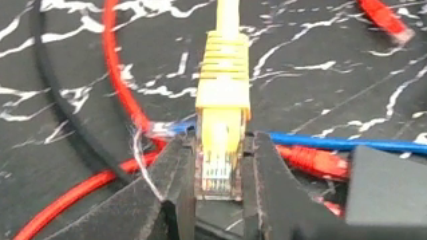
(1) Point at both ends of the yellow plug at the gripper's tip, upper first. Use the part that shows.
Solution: (227, 32) and (217, 199)
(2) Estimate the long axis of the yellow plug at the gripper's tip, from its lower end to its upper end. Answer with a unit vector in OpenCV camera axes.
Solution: x=0.06, y=-0.92, z=0.38
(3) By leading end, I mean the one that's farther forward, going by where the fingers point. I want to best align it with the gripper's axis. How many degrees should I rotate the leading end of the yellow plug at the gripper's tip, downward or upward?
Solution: Turn it down by 13°.
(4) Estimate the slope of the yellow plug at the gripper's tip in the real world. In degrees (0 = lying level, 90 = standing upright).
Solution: 6°.
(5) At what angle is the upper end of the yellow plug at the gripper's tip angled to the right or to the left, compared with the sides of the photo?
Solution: Right by 4°.
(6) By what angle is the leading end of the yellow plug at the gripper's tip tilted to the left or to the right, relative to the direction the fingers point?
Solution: Right by 3°.
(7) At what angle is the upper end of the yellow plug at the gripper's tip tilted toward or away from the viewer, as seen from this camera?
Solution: Away by 24°.
